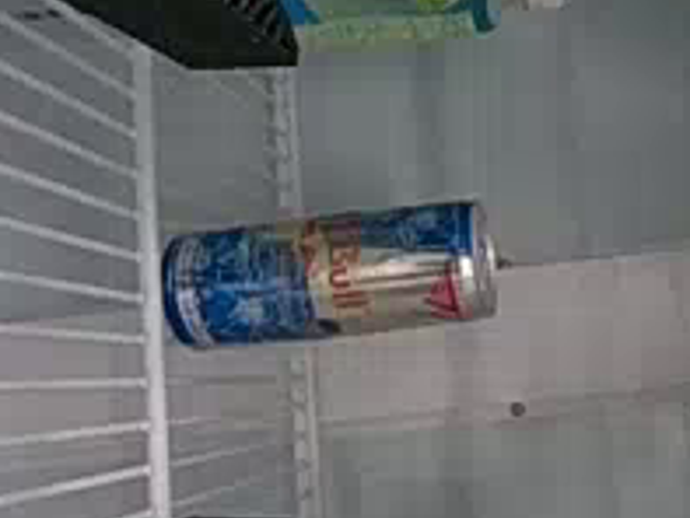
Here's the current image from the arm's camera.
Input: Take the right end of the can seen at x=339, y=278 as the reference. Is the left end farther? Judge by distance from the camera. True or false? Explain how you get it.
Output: Ends: left x=163, y=300; right x=495, y=258
Axis, right to left (right, down, forward): [-0.94, 0.13, 0.31]
Result: true
